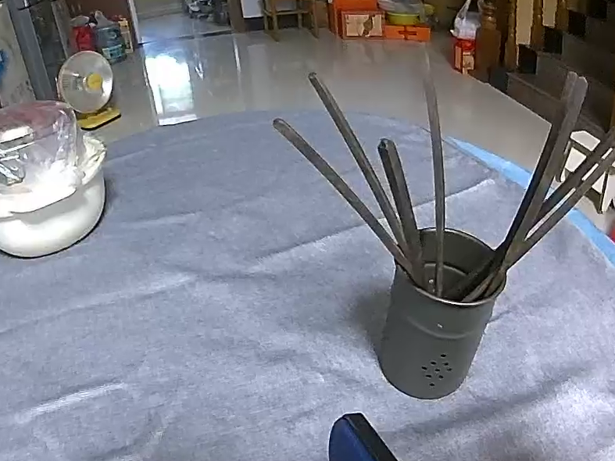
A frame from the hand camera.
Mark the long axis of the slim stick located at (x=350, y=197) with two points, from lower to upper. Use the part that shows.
(x=419, y=280) and (x=275, y=118)

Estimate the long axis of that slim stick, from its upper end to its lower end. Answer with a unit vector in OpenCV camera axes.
x=0.65, y=0.65, z=0.40

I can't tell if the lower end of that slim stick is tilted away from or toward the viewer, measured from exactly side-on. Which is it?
away from the viewer

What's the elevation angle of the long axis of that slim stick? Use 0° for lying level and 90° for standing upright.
49 degrees

